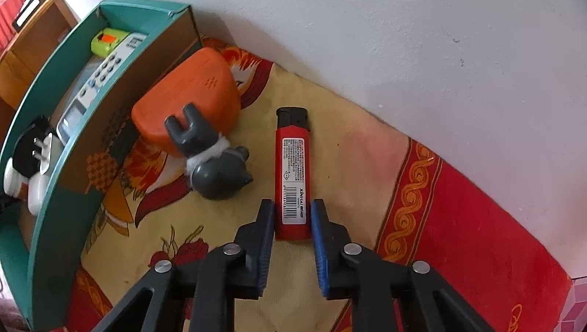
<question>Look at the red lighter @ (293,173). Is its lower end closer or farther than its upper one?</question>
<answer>closer</answer>
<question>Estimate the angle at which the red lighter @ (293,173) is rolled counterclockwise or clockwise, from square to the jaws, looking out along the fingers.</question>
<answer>counterclockwise by 1 degree</answer>
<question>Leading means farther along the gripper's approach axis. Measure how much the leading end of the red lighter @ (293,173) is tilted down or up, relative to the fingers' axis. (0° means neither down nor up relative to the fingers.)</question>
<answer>up by 56 degrees</answer>
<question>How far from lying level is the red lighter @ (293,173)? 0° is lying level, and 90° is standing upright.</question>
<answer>2 degrees</answer>
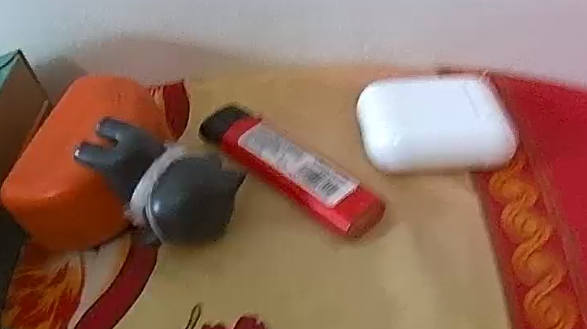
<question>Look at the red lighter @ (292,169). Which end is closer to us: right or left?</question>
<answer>right</answer>
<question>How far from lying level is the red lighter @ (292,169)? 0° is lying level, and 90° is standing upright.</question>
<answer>0 degrees</answer>
